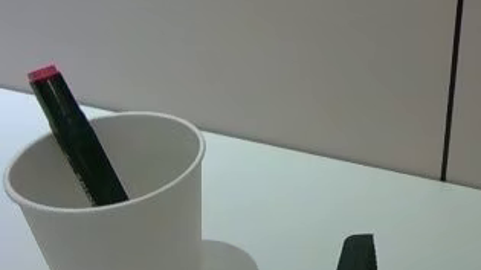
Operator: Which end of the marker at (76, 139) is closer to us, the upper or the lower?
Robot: upper
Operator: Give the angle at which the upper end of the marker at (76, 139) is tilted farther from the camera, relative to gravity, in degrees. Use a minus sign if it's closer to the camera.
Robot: 28
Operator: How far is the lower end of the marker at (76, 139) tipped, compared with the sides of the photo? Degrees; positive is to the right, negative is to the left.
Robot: 28
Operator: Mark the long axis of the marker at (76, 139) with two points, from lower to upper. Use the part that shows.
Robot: (112, 207) and (39, 68)
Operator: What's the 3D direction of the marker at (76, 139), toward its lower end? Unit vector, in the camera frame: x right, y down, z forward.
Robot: x=0.37, y=0.88, z=0.29
